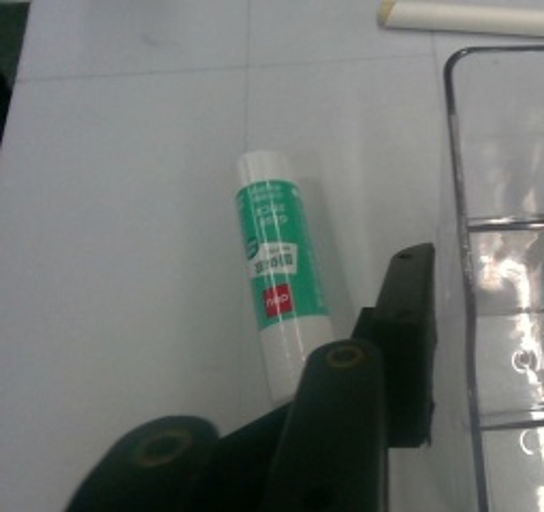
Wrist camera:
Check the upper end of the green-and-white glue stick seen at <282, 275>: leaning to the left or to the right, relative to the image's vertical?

To the left

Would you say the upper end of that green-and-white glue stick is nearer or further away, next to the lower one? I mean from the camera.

Further away

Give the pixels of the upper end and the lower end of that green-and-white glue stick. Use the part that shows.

<264, 151> and <301, 398>

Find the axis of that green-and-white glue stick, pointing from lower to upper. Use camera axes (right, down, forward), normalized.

(-0.12, -0.92, 0.36)

